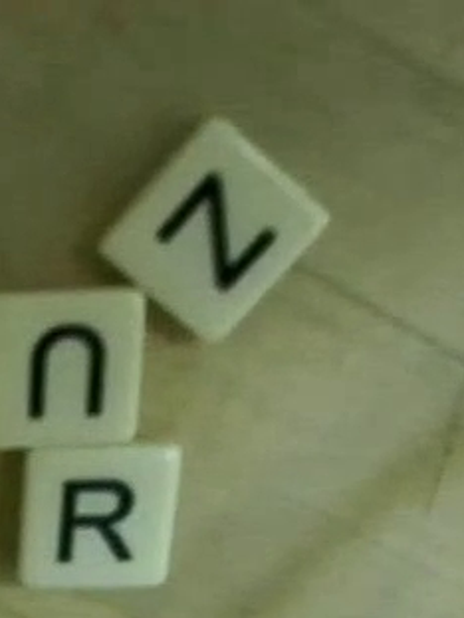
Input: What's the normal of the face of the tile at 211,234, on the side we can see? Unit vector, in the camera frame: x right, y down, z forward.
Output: x=0.26, y=0.19, z=-0.95
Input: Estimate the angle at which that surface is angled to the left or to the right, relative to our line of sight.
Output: 15 degrees to the right
